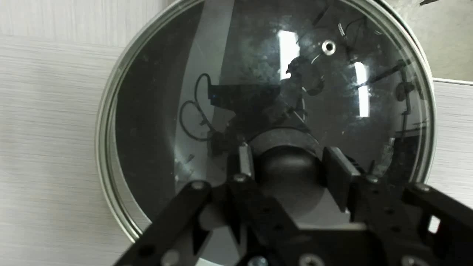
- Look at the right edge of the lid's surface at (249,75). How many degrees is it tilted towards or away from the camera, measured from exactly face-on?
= away by 6°
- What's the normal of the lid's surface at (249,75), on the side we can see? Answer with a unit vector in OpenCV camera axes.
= x=0.06, y=0.20, z=-0.98
